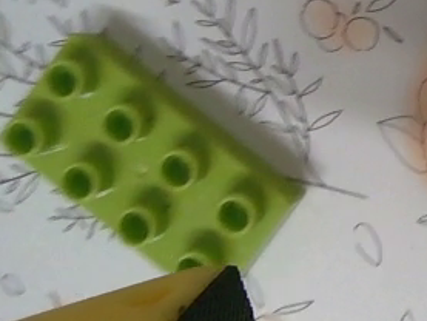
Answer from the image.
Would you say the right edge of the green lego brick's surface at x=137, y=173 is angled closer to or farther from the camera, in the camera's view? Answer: Closer
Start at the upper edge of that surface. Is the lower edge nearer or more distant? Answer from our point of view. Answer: More distant
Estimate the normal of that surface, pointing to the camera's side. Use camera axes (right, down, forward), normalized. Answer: x=-0.46, y=0.17, z=-0.87
